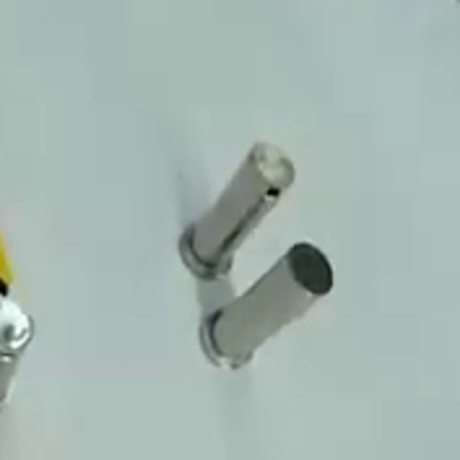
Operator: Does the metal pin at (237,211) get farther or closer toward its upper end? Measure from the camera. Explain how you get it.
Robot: Ends: upper (283,152); lower (188,269)
Axis, lower to upper (right, down, forward): x=0.48, y=-0.53, z=-0.70
Result: Closer.
